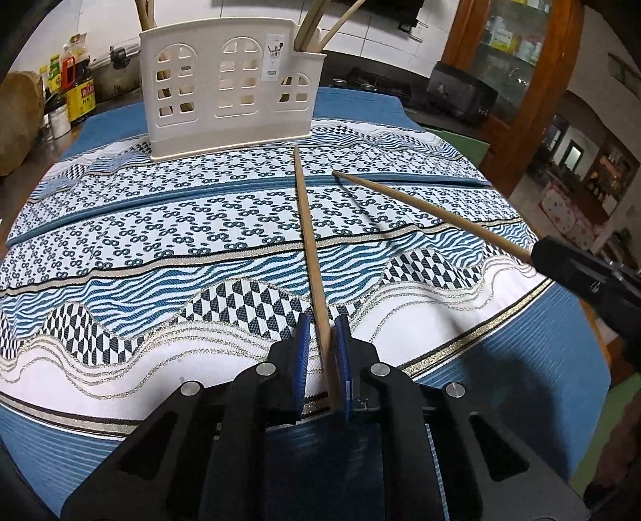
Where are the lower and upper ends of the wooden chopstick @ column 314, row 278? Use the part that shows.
column 336, row 409 and column 294, row 147

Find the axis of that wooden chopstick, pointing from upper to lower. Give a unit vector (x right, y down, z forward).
x=0.15, y=0.80, z=-0.59

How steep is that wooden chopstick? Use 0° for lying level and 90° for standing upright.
0 degrees

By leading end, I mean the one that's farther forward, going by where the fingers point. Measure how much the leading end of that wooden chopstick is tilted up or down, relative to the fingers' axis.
38 degrees up

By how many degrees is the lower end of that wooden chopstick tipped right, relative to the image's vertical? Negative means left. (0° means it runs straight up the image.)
9

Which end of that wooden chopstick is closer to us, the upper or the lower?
The lower end

